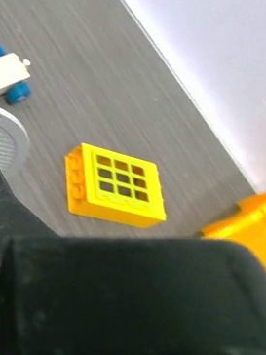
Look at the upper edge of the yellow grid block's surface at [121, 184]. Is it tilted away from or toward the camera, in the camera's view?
away from the camera
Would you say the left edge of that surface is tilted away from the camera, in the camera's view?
nope
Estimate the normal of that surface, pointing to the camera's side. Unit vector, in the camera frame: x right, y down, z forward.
x=0.66, y=-0.37, z=-0.66
